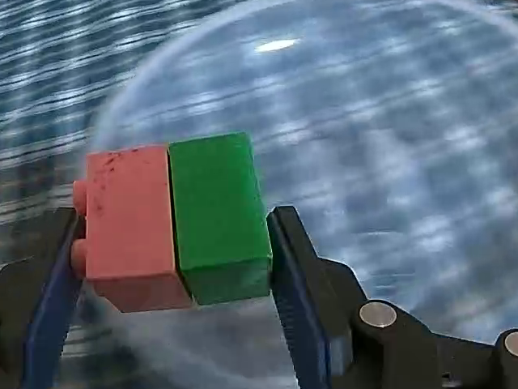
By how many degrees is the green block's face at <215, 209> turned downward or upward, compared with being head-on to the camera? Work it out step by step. Normal (right, down, forward): (-0.01, -0.46, -0.89)
Result: 26° up
